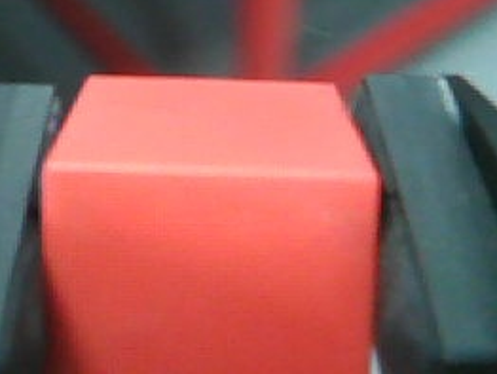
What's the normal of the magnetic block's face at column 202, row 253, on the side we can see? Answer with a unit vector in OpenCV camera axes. [0.05, 0.43, -0.90]
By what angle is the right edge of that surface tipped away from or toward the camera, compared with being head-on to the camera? 0 deg.
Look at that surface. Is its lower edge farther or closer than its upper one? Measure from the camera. Farther.
